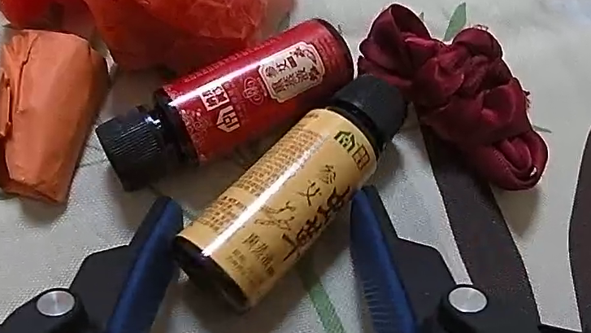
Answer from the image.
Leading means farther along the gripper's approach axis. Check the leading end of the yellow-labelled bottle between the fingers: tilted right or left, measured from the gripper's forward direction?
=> Right.
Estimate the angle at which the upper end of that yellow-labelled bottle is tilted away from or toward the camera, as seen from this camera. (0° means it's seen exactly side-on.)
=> 27 degrees away from the camera.
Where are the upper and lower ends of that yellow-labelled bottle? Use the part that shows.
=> (x=392, y=86) and (x=201, y=287)
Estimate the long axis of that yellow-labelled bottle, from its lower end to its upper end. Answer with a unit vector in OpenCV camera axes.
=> (0.63, -0.64, 0.44)
